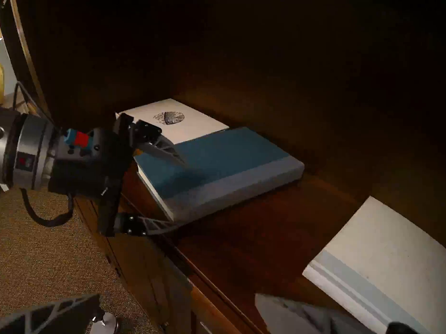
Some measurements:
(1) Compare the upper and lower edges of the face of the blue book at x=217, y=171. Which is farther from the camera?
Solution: Upper
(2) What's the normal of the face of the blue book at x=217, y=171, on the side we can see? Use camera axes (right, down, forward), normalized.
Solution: [0.07, -0.81, -0.58]
